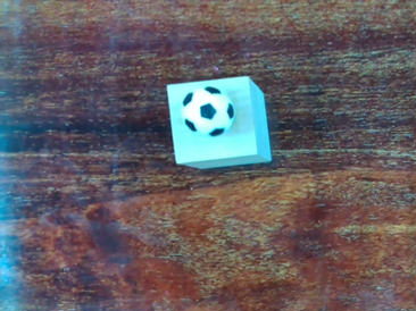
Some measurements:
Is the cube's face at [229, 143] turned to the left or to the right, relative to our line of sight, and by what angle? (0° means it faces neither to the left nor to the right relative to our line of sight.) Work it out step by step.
Normal (right, down, forward): (-0.27, -0.06, -0.96)
Result: left by 13°
